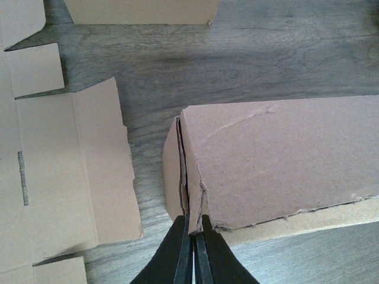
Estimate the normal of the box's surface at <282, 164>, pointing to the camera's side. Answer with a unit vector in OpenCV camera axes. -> [0.16, -0.48, -0.86]
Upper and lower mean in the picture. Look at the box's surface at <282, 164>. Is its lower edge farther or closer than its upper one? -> closer
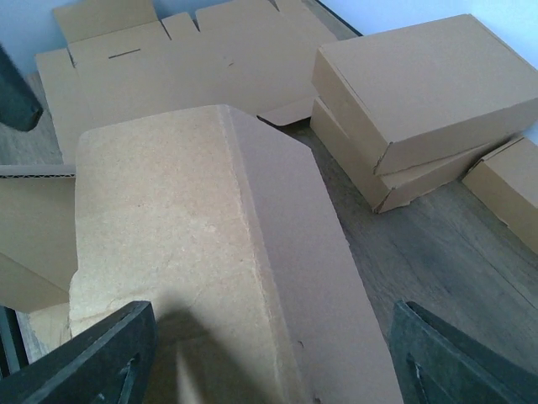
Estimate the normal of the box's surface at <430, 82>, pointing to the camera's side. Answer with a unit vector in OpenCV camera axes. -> [0.04, -0.49, -0.87]
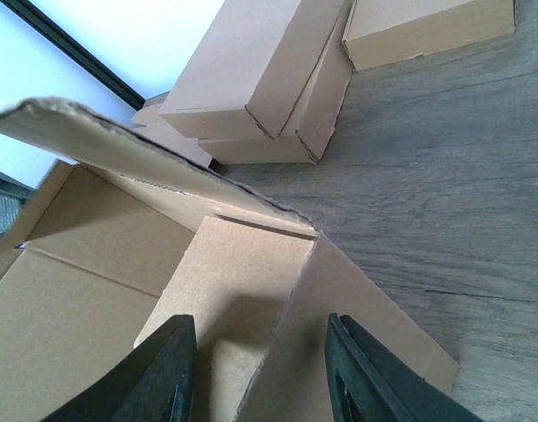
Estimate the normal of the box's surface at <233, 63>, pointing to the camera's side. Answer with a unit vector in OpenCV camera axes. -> [-0.52, -0.44, -0.73]
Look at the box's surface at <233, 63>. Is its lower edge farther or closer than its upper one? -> closer
